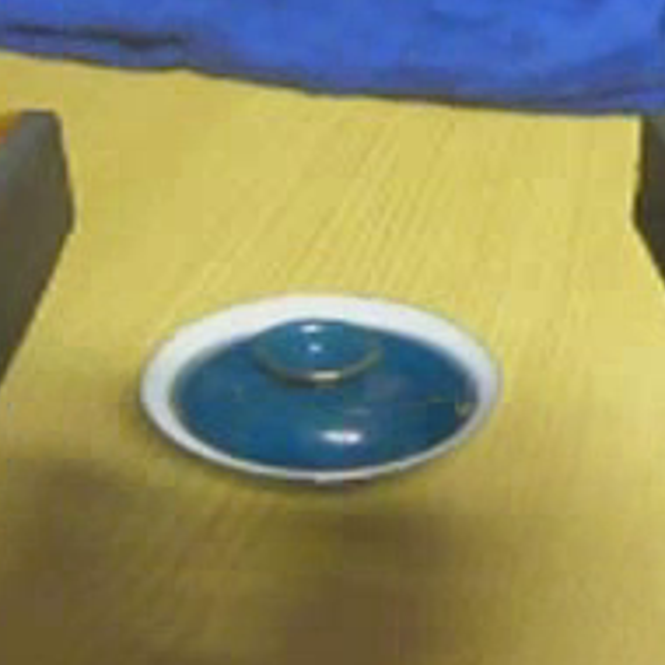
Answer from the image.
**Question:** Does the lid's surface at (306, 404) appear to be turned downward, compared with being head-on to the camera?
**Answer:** no

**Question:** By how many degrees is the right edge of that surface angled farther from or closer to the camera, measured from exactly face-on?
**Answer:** 5° closer to the camera

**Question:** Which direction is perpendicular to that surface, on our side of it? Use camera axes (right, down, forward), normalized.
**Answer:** [-0.07, -0.55, -0.83]

